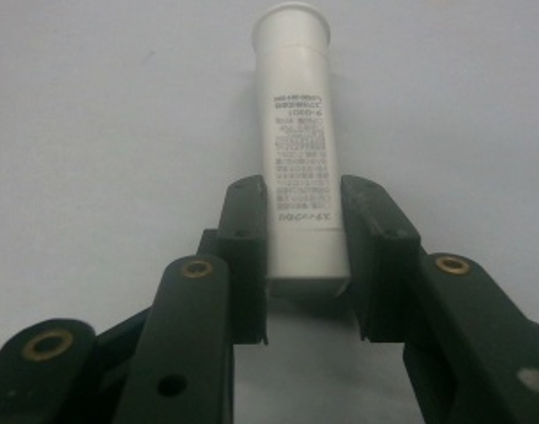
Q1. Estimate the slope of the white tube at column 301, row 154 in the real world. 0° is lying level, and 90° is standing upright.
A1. 5 deg

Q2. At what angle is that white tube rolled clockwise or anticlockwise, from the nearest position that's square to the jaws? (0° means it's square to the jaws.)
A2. anticlockwise by 4 deg

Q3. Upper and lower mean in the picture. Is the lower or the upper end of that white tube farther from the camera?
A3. the upper end

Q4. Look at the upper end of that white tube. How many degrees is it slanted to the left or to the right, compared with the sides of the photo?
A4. to the left by 5 deg

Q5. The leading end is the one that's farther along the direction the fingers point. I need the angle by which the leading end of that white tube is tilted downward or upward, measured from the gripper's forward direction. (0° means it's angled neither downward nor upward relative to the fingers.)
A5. upward by 49 deg

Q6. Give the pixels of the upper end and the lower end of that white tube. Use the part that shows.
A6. column 288, row 2 and column 313, row 292

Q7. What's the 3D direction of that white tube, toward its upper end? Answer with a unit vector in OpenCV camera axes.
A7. x=-0.04, y=-0.92, z=0.40

